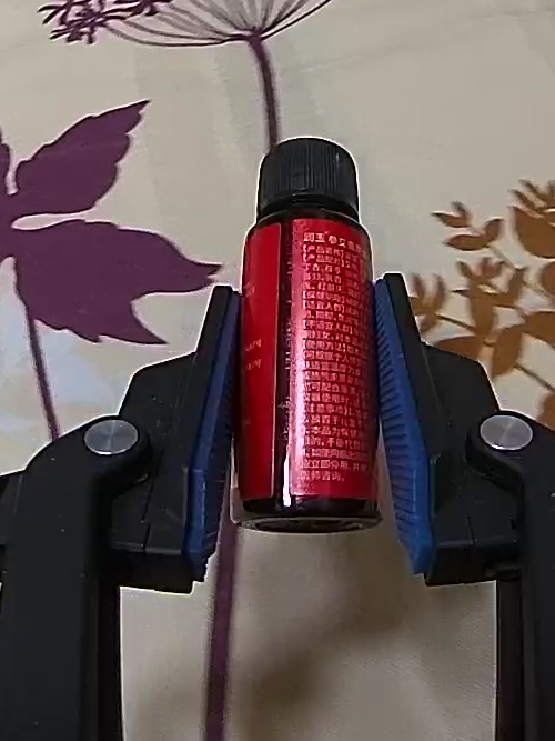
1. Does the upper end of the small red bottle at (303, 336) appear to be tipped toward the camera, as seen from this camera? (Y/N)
N
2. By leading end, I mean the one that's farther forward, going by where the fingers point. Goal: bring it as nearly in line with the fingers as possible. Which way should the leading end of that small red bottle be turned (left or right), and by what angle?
Turn it 1 deg left.
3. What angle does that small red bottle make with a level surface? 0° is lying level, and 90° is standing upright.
4 deg.
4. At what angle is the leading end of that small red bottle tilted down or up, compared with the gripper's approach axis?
33 deg up.
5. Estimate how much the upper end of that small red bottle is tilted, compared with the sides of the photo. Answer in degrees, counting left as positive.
0
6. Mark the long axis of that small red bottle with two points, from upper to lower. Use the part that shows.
(304, 138) and (302, 532)
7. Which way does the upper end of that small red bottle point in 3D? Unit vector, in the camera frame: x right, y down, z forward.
[0.02, -0.93, 0.37]
